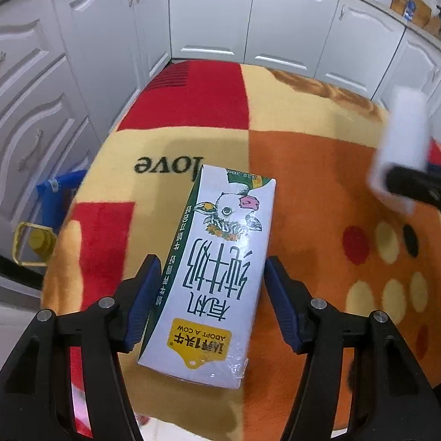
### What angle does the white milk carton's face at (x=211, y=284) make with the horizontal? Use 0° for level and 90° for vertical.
1 deg

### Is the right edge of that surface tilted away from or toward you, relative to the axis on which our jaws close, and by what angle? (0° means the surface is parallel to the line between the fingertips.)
away by 2 deg

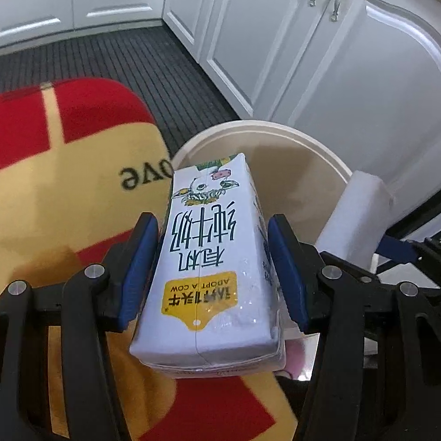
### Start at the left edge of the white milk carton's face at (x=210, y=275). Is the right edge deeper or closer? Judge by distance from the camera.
closer

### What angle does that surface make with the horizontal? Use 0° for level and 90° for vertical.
35 deg

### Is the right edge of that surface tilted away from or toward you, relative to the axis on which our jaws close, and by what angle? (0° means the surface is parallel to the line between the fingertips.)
toward by 14 deg

